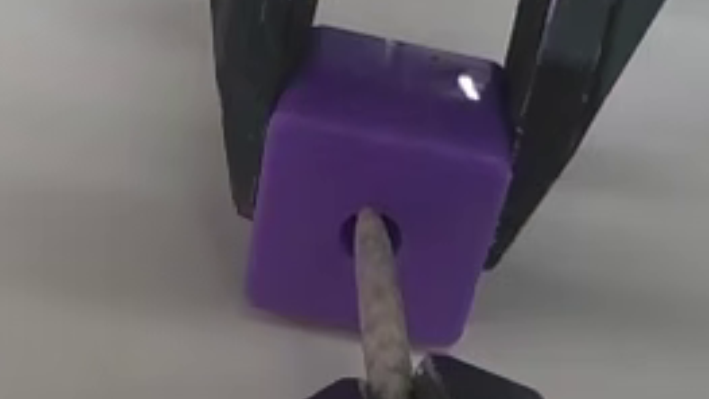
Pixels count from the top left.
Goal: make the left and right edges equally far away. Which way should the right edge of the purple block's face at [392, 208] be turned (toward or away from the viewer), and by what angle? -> Turn it away from the viewer by 4°
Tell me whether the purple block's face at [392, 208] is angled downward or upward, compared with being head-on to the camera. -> Down
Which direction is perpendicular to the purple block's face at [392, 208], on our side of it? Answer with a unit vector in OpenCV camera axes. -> [-0.09, 0.46, -0.88]
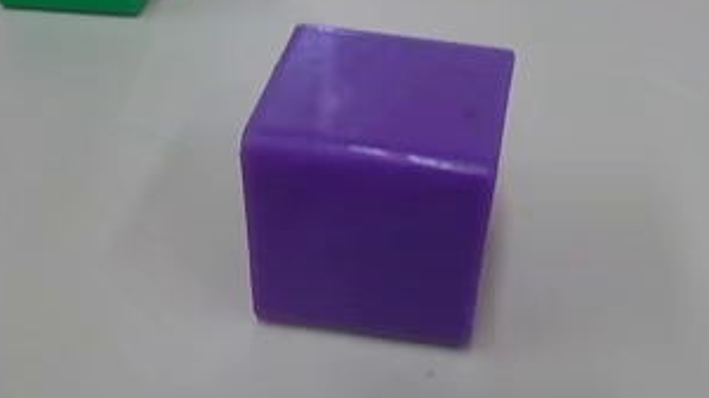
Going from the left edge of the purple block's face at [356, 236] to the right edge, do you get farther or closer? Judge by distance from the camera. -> Closer
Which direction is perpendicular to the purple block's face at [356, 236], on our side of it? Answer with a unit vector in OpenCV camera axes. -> [-0.18, 0.59, -0.79]
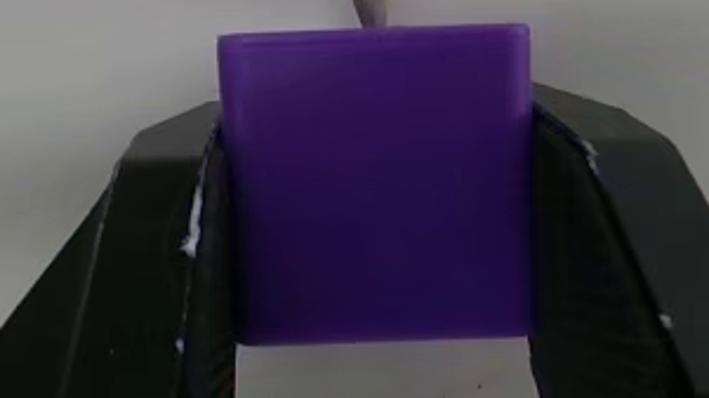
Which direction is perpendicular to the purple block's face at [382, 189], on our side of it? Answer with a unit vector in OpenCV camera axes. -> [0.07, 0.12, -0.99]
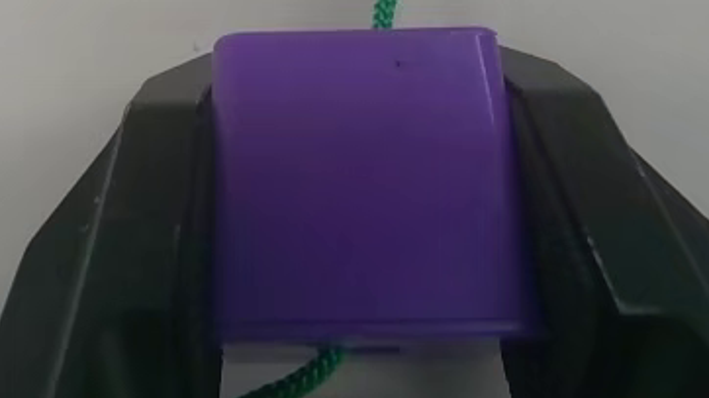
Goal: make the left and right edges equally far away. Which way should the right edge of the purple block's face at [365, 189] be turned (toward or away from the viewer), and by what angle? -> Turn it away from the viewer by 1°
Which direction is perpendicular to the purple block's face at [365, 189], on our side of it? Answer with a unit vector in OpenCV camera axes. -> [-0.03, -0.14, -0.99]
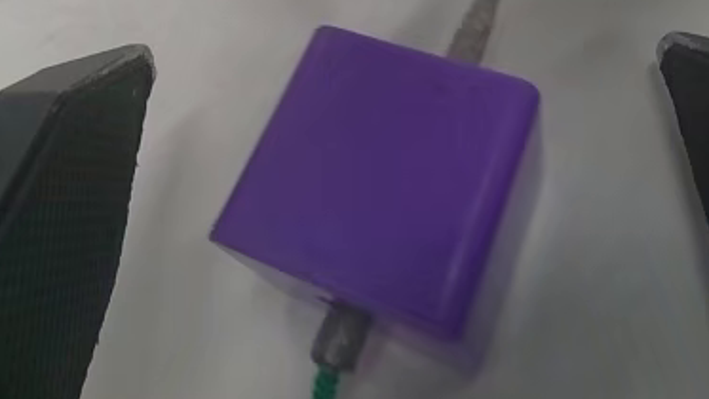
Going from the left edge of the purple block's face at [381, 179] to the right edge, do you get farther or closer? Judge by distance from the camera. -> Closer
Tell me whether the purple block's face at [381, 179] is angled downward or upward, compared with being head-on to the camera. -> Up
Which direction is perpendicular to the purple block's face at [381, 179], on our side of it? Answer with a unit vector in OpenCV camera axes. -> [-0.17, -0.34, -0.93]
